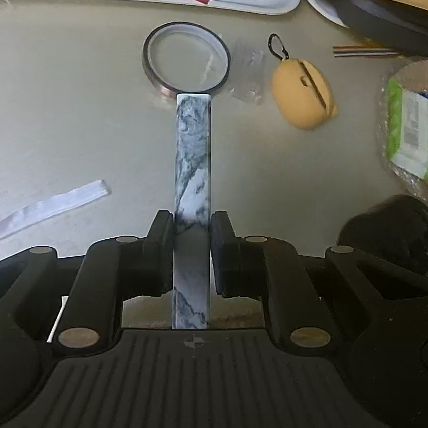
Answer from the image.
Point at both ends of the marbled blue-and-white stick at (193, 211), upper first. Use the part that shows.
(194, 94) and (191, 328)
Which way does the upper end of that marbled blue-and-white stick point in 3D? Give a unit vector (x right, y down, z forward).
(0.00, -0.99, 0.14)
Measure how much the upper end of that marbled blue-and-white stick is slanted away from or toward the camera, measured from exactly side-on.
9 degrees away
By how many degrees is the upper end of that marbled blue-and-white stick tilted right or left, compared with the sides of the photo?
1 degree right
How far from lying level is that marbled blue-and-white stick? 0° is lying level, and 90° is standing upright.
8 degrees
